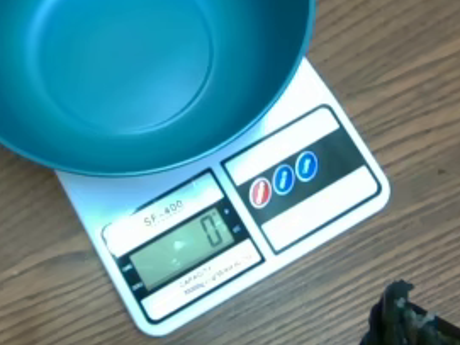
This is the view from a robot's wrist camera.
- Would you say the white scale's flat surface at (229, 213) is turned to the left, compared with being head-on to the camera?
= nope
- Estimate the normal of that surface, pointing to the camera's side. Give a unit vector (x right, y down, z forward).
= [0.16, -0.13, -0.98]
